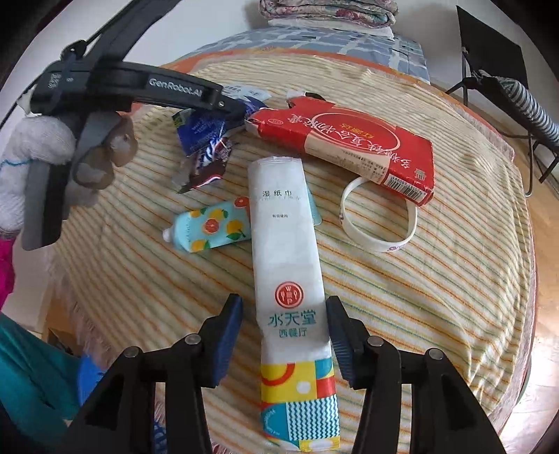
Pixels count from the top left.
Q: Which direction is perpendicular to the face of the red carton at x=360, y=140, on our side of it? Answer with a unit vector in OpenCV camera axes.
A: (0.00, -0.51, -0.86)
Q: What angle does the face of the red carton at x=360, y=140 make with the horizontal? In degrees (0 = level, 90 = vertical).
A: 6°
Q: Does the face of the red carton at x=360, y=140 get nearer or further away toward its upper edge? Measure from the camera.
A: further away
